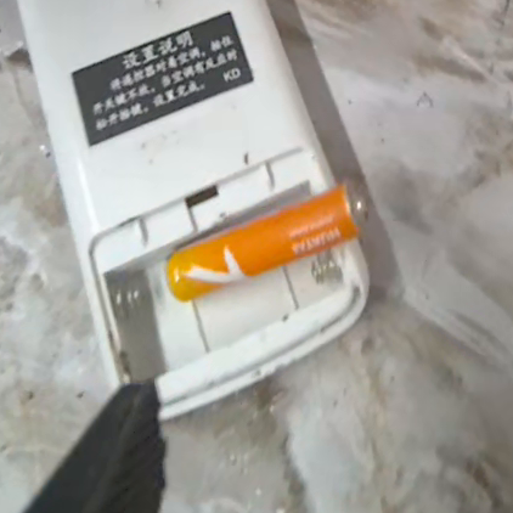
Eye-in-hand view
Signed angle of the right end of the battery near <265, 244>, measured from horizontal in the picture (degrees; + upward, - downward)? 21
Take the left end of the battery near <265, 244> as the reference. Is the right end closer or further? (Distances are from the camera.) closer
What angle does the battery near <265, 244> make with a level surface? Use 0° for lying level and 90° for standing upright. 14°
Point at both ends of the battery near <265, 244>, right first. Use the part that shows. <359, 209> and <167, 281>
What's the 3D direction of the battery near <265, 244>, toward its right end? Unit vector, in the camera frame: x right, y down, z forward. [0.91, -0.29, -0.29]
